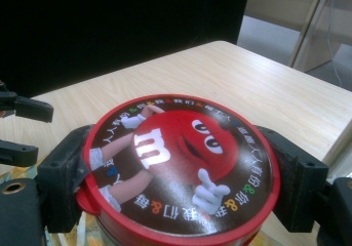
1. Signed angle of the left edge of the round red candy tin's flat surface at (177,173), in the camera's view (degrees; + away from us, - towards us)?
-9
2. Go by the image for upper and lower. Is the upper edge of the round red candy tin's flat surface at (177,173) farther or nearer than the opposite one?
farther
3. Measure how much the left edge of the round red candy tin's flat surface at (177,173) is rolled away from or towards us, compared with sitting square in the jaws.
towards by 2 degrees
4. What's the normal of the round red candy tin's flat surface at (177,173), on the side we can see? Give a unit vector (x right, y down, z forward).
x=0.12, y=-0.72, z=-0.68
